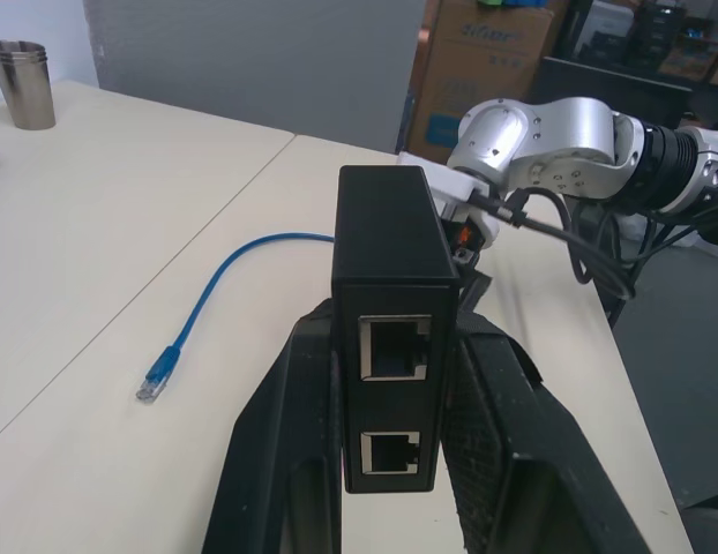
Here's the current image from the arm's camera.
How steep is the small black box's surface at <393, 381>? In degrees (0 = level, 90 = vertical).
81 deg
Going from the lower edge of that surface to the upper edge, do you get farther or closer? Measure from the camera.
closer
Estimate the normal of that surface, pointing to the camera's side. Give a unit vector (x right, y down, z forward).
(0.02, 0.47, -0.88)
